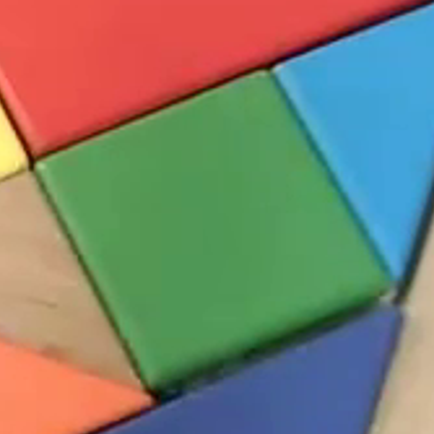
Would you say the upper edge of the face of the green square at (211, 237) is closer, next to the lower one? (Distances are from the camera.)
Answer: Nope.
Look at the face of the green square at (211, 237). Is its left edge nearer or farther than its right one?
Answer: Nearer.
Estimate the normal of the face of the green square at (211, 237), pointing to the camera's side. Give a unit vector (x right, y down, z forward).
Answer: x=0.24, y=-0.41, z=-0.88
